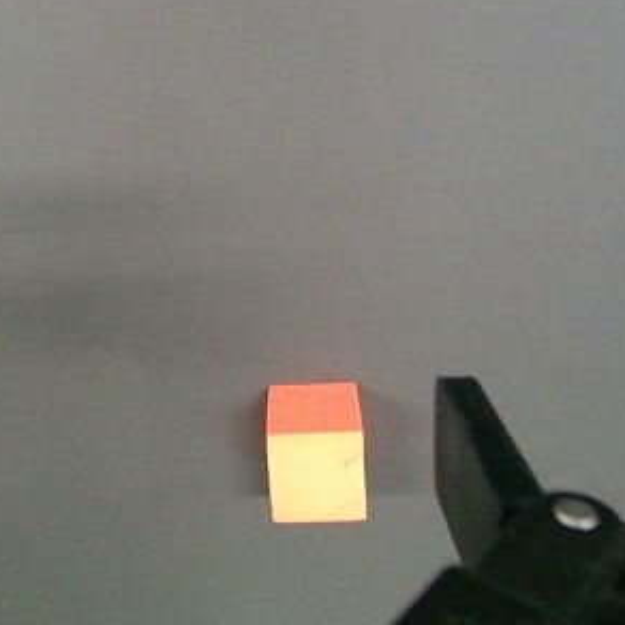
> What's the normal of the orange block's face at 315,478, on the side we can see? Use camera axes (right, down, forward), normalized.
(0.04, 0.35, -0.93)
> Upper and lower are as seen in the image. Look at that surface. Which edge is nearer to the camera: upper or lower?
upper
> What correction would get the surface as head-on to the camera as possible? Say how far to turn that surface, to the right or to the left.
turn it 2° left
